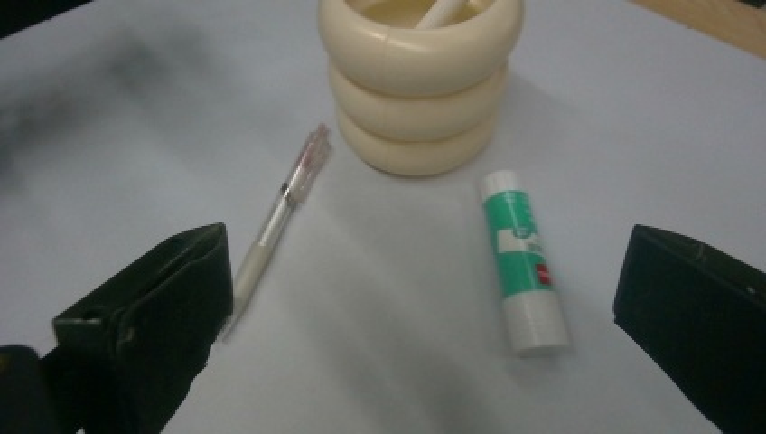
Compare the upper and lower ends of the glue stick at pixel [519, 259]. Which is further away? Upper
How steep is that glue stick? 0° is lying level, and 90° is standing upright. 0 degrees
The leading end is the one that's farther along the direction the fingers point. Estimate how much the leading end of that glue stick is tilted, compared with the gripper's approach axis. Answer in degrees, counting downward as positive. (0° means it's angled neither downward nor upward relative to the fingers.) -42
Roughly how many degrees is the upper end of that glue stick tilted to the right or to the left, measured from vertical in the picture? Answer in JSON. {"direction": "left", "degrees": 14}
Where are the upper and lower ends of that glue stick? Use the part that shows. [497, 171] and [543, 354]
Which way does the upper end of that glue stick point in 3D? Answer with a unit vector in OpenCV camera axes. (-0.06, -0.87, 0.50)
